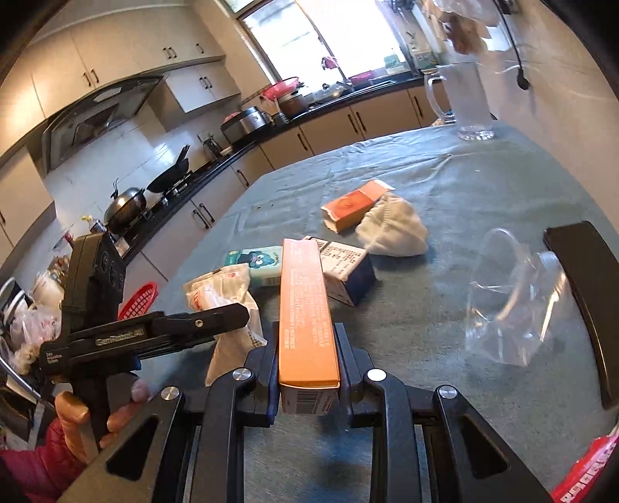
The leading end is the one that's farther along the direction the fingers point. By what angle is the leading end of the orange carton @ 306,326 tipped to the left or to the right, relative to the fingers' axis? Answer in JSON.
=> {"direction": "left", "degrees": 3}
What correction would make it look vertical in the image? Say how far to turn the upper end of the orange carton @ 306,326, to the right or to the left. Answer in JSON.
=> {"turn": "right", "degrees": 4}
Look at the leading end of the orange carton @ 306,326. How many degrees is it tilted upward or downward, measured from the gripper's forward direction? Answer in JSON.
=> {"direction": "up", "degrees": 22}
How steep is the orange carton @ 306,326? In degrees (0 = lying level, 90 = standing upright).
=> 2°.
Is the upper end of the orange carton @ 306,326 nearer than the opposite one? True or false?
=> False.
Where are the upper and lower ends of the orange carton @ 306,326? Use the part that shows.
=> 301,238 and 312,414
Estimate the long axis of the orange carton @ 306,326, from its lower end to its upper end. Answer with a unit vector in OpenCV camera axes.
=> [-0.06, -0.54, 0.84]
